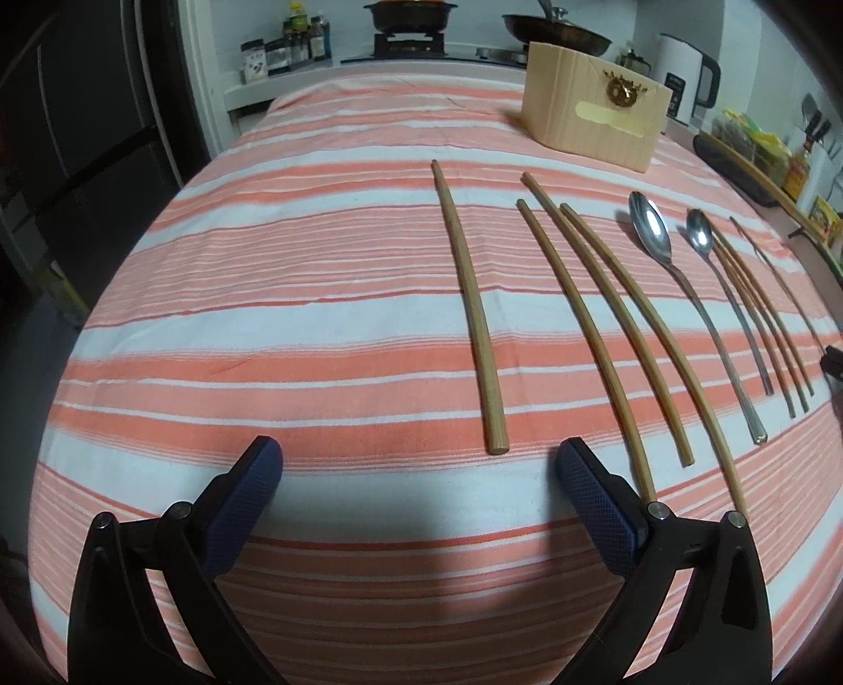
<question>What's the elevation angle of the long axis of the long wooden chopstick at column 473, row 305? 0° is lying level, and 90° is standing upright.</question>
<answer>0 deg.</answer>
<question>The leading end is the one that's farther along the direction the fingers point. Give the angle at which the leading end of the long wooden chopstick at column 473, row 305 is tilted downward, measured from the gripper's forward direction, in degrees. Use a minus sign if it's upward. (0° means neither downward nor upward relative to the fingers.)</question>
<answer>-40</answer>
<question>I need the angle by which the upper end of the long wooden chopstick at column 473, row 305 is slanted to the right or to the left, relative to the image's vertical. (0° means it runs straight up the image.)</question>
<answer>12 deg left.</answer>
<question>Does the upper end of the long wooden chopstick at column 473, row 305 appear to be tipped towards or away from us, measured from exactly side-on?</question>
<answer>Away.</answer>
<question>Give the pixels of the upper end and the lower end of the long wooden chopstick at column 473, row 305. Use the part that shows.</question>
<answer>column 436, row 159 and column 501, row 454</answer>
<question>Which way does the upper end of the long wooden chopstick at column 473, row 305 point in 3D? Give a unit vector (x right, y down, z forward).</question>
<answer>x=-0.07, y=-0.81, z=0.58</answer>
